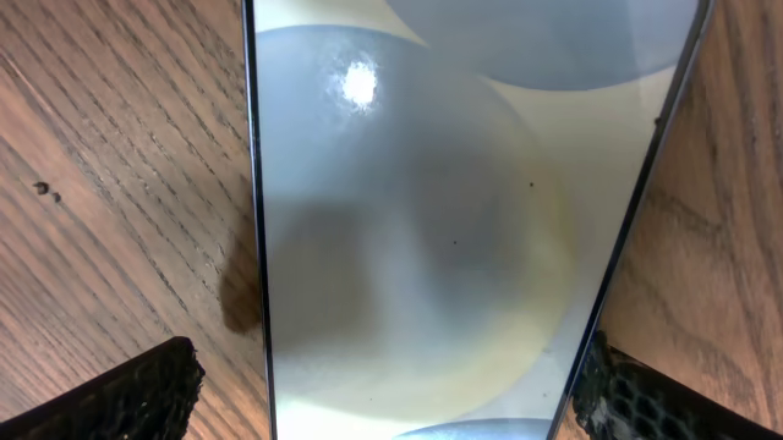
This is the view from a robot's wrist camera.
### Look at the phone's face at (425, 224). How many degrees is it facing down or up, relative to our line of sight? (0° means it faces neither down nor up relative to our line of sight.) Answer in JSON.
{"direction": "down", "degrees": 23}

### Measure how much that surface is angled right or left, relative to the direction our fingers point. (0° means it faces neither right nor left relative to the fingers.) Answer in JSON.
{"direction": "left", "degrees": 3}

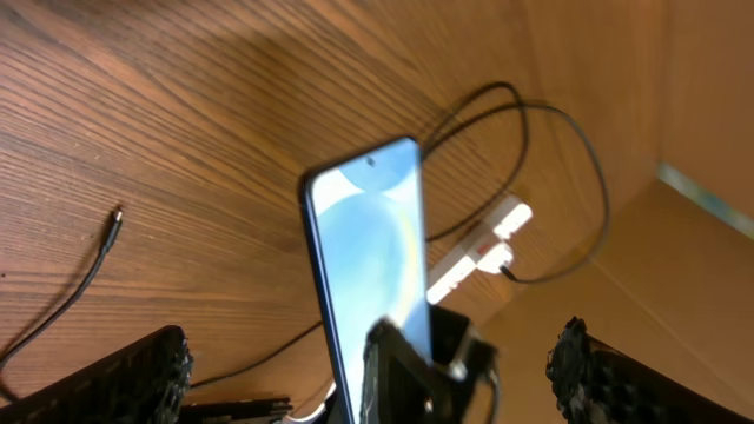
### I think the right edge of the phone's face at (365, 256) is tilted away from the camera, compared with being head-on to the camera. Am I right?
yes

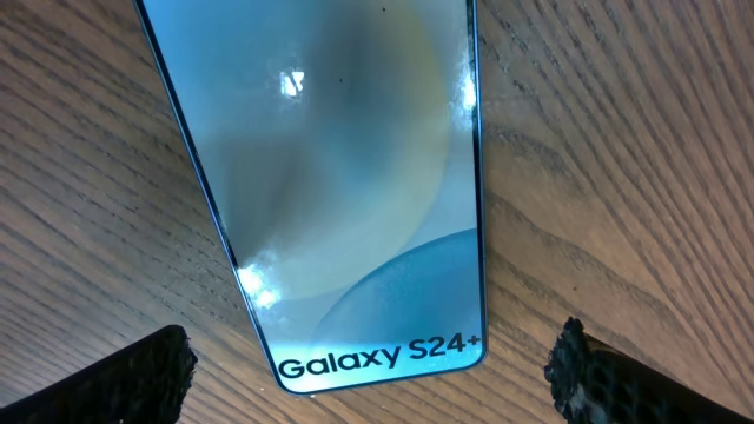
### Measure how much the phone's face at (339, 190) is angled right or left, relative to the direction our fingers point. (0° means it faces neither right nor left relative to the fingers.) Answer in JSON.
{"direction": "right", "degrees": 3}

